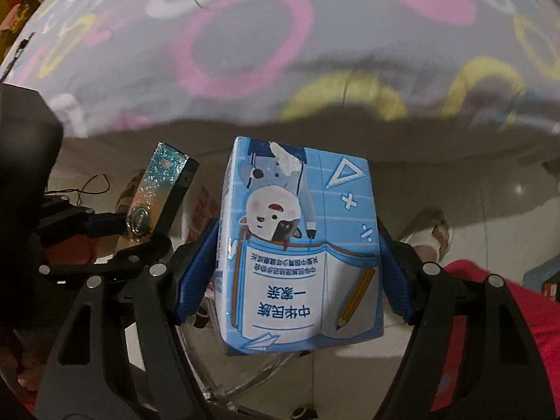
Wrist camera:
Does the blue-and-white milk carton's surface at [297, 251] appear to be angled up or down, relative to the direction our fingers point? Up
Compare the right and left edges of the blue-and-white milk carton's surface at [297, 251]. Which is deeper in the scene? Right
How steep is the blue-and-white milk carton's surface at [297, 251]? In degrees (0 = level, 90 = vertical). 19°
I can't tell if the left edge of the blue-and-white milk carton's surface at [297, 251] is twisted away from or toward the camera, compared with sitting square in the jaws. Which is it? Toward
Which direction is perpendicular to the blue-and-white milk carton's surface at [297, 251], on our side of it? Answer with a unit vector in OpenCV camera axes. x=0.22, y=-0.22, z=-0.95
